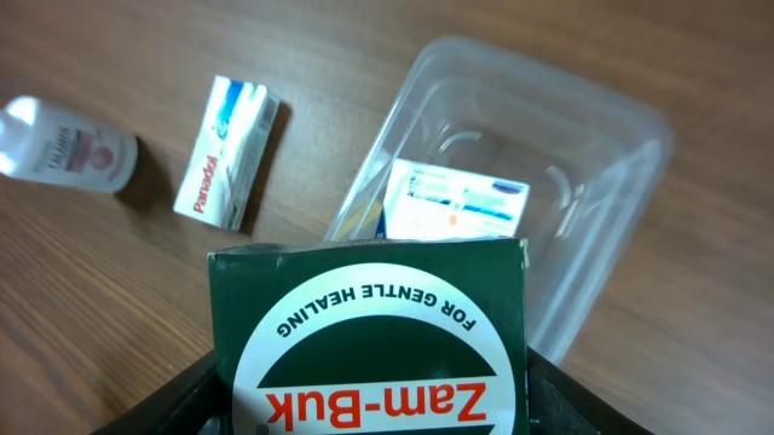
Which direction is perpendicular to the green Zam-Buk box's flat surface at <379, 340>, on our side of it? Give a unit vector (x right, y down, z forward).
x=0.06, y=0.00, z=-1.00

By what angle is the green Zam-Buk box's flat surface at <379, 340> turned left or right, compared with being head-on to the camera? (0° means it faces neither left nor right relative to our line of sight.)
3 degrees right

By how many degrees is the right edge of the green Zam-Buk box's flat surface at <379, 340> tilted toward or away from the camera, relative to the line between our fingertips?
3 degrees away

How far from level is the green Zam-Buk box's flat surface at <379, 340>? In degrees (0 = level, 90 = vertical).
17 degrees

